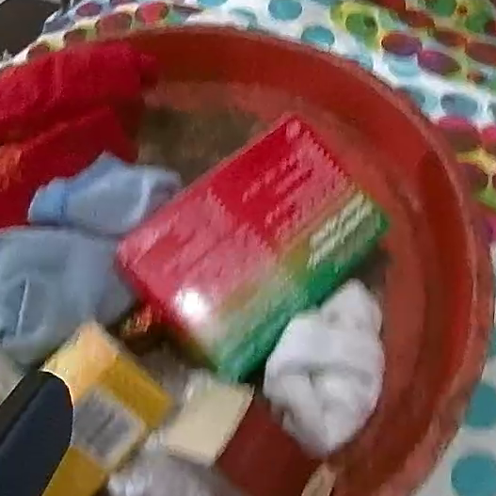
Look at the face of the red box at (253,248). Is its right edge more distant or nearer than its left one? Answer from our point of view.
more distant

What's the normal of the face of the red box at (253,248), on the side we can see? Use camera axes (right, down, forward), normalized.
(0.23, -0.25, -0.94)

